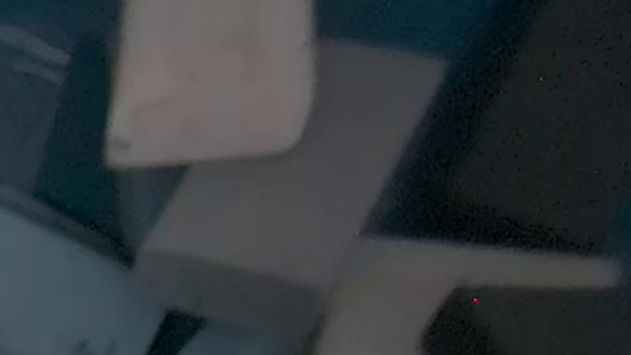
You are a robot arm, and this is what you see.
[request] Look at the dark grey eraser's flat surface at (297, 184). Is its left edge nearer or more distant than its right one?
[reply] nearer
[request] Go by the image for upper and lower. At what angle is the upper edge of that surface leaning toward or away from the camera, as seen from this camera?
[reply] 45 degrees away
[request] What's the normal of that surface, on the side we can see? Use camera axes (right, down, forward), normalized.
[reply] (0.33, -0.67, -0.66)
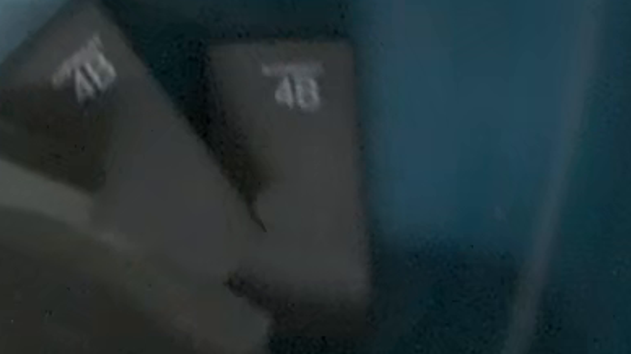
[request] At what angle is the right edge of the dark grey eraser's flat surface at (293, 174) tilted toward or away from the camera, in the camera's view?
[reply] 7 degrees away
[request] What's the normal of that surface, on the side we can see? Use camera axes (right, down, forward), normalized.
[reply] (0.15, 0.15, -0.98)
